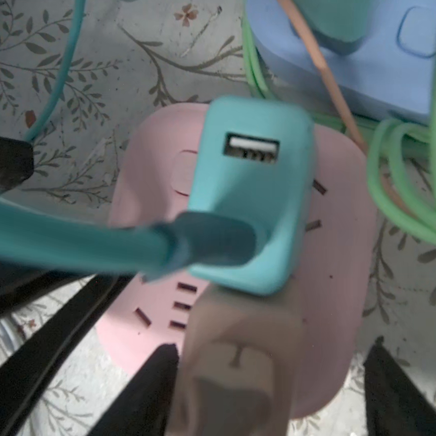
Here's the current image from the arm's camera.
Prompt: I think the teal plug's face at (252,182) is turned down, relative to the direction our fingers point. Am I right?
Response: no

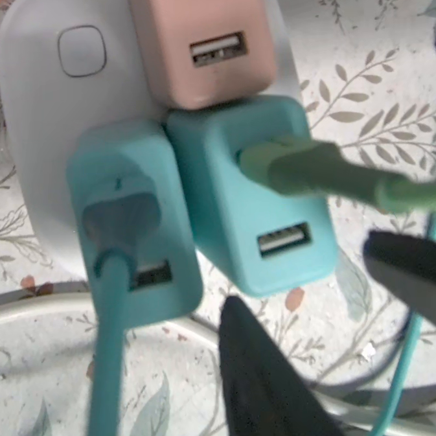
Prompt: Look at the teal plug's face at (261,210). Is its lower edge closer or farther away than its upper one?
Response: farther away

